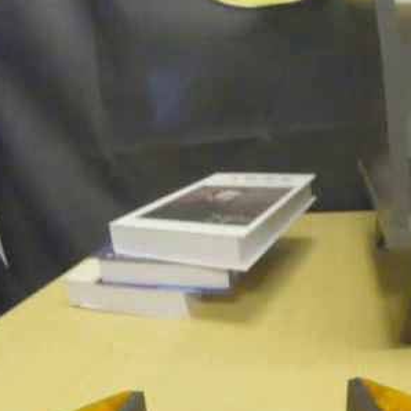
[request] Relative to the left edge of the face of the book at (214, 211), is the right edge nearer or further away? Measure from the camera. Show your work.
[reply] Normal (right, down, forward): (-0.10, -0.95, -0.30)
Result: Nearer.
